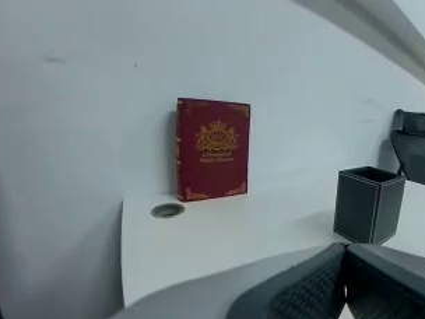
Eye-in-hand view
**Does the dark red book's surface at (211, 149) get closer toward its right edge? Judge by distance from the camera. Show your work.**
Normal (right, down, forward): (0.21, 0.19, -0.96)
Result: no

